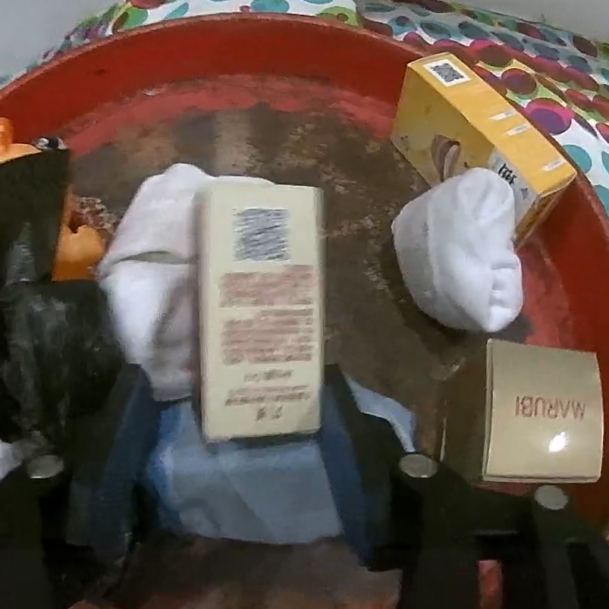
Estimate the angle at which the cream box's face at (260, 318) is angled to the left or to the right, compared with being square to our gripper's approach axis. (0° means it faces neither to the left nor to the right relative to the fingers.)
4° to the right
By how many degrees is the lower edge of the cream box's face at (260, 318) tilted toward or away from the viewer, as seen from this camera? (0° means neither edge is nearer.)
1° toward the viewer
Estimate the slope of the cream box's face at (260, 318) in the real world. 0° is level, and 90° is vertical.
25°
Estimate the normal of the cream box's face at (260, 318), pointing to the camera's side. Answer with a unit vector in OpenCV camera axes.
[0.23, -0.05, -0.97]
